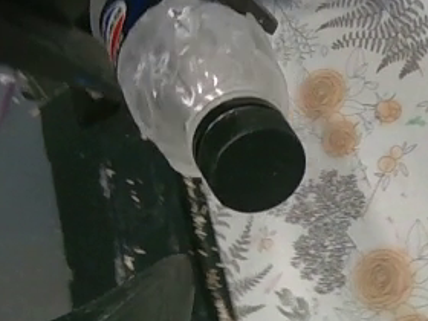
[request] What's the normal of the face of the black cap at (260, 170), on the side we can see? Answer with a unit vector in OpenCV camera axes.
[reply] [0.16, 0.42, -0.89]
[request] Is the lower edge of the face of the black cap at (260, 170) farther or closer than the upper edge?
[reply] farther
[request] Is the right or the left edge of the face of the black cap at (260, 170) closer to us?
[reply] left
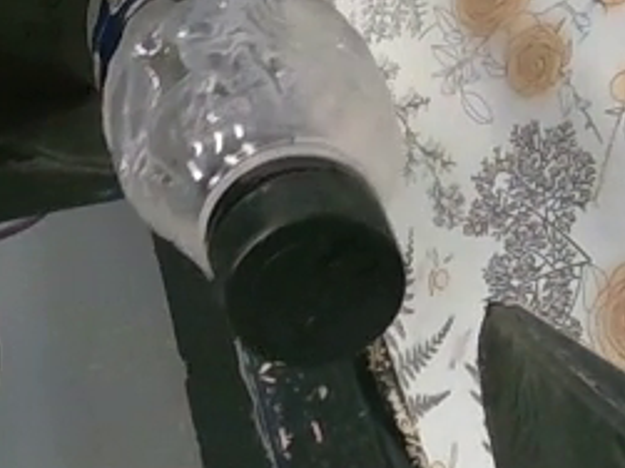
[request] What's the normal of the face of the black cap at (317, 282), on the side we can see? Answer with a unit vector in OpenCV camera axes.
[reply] [0.11, 0.45, -0.88]
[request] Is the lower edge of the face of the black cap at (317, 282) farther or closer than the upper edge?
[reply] farther
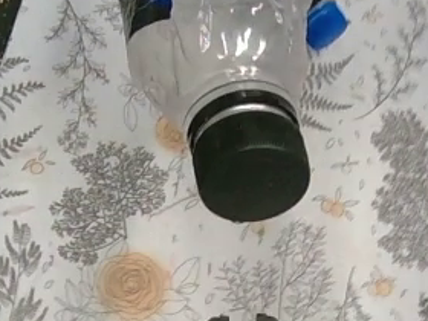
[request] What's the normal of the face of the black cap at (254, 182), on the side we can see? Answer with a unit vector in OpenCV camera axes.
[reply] [0.16, 0.67, -0.72]
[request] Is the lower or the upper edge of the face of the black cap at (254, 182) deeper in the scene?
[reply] lower
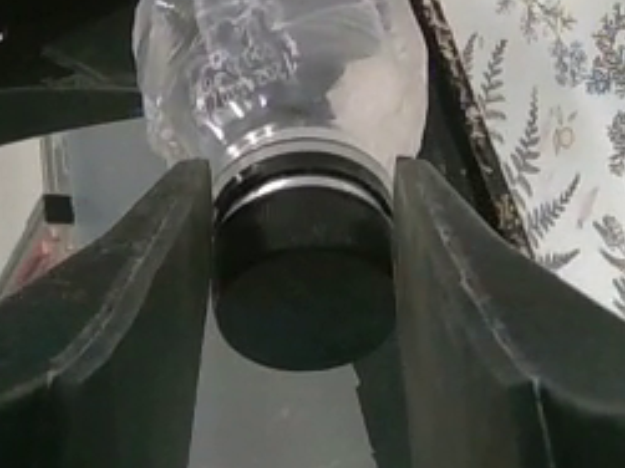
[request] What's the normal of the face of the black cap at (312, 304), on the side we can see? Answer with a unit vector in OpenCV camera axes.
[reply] [0.00, 0.68, -0.74]
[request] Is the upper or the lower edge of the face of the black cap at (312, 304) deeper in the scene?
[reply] lower
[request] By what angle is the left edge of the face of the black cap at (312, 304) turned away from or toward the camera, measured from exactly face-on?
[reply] 0 degrees
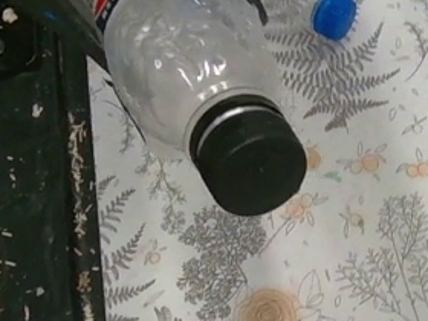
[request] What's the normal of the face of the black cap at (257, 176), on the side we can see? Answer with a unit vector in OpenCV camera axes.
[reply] [0.25, 0.49, -0.84]
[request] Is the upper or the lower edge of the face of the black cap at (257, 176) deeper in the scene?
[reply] lower
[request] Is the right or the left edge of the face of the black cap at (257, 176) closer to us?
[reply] left
